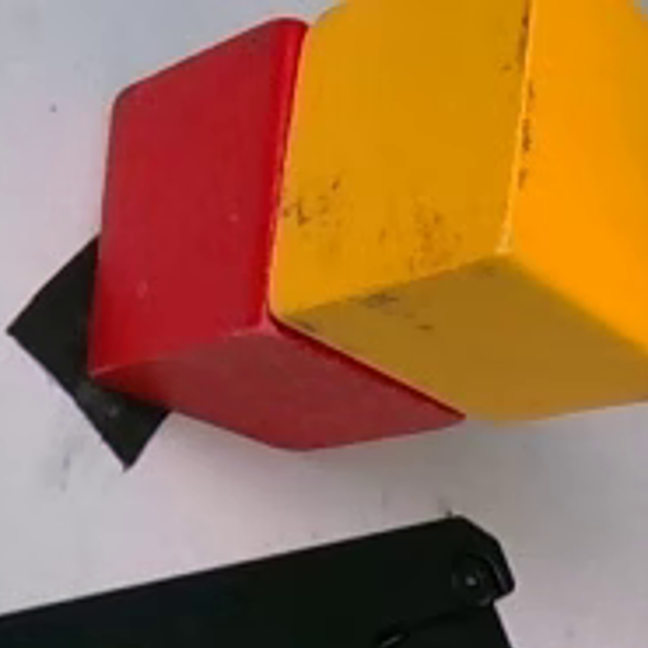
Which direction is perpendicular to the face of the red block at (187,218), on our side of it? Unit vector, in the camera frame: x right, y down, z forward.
x=-0.74, y=-0.30, z=-0.60
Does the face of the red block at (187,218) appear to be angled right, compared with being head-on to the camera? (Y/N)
N
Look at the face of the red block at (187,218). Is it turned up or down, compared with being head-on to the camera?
Up.
